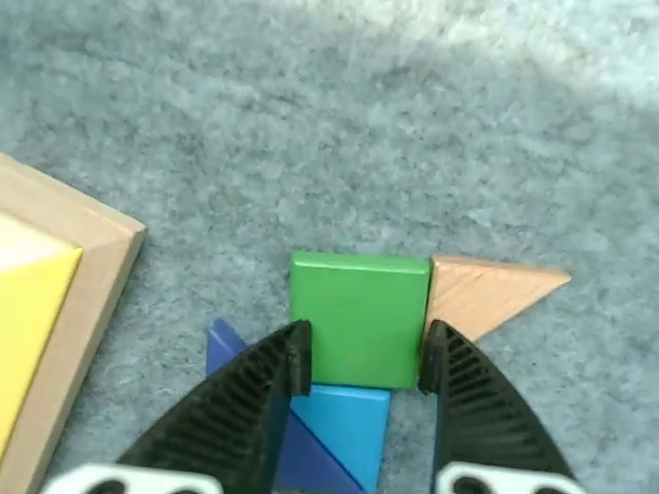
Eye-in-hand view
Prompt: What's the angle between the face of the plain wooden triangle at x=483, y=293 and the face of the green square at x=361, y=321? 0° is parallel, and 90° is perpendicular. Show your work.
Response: Normal (right, down, forward): (-0.09, 0.33, -0.94)
Other normal: (-0.05, 0.28, -0.96)
Result: 4 degrees.

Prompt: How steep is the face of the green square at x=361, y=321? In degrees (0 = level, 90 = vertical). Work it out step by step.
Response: Normal (right, down, forward): (-0.05, 0.28, -0.96)
Up: (-0.05, 0.25, -0.97)
Result: 2 degrees.

